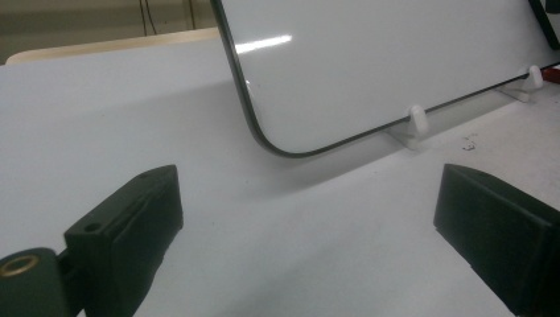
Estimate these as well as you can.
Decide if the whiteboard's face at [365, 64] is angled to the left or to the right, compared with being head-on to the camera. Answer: to the right
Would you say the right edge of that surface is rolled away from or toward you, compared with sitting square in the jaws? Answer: away from me
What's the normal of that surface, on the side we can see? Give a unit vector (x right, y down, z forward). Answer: [0.39, -0.03, -0.92]
